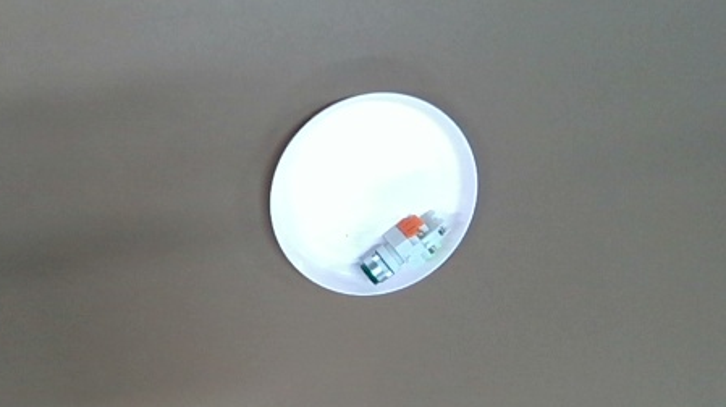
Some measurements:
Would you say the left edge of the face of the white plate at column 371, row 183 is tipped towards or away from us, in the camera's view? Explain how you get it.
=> Normal (right, down, forward): (0.26, 0.28, -0.92)
Result: Towards
